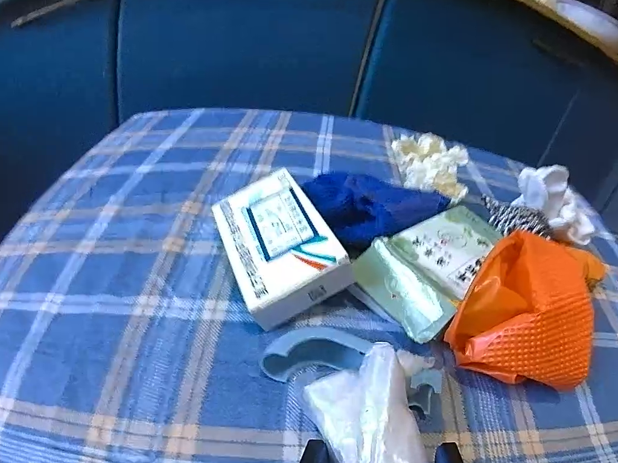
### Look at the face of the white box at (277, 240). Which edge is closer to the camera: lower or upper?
lower

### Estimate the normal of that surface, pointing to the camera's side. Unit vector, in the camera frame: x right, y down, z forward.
(-0.28, -0.68, -0.68)

